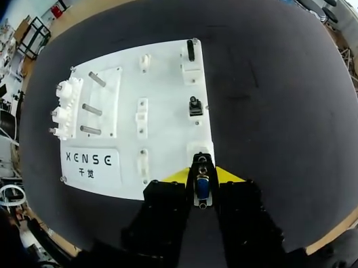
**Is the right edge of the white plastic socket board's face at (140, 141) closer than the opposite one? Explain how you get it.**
Normal (right, down, forward): [-0.11, -0.10, -0.99]
Result: Yes.

